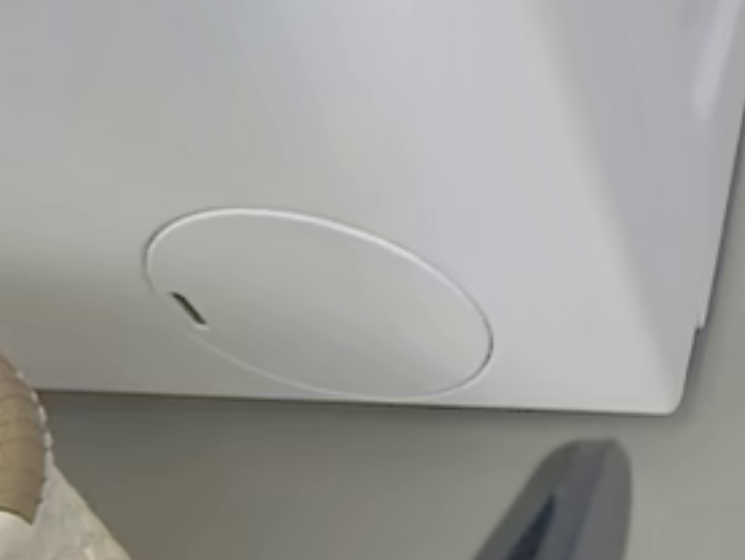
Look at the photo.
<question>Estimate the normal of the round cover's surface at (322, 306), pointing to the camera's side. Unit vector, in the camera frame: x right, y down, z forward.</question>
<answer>[-0.26, 0.82, -0.51]</answer>
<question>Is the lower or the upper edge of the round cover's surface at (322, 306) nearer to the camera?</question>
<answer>upper</answer>
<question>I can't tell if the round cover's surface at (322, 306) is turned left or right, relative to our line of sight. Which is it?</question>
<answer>left</answer>
